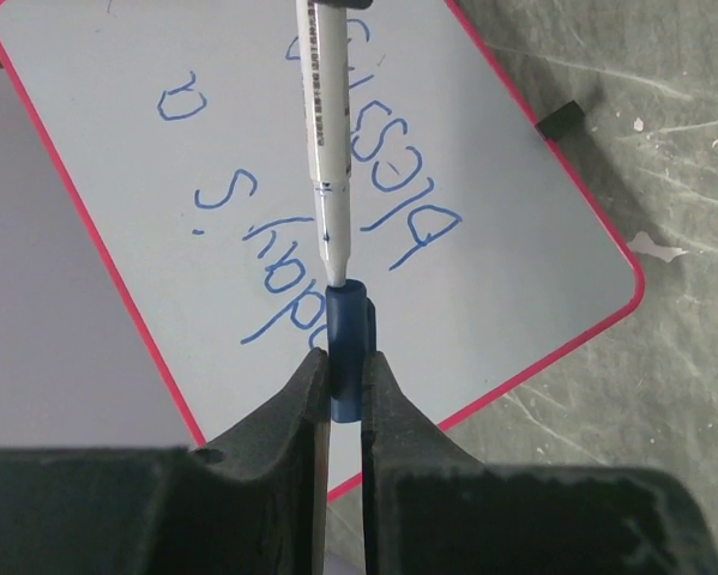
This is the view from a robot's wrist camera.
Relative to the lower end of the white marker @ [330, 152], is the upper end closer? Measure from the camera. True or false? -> True.
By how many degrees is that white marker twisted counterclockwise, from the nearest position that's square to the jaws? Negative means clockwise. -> 1
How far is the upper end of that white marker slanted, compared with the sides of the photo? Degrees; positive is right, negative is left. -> -3
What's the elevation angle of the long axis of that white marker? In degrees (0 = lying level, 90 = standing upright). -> 6°.
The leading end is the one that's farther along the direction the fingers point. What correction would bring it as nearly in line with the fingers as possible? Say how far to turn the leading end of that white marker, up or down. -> Turn it 70° down.
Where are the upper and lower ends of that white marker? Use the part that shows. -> [322, 0] and [337, 286]
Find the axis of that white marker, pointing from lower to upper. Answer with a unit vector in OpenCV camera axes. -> [-0.02, -0.86, -0.51]
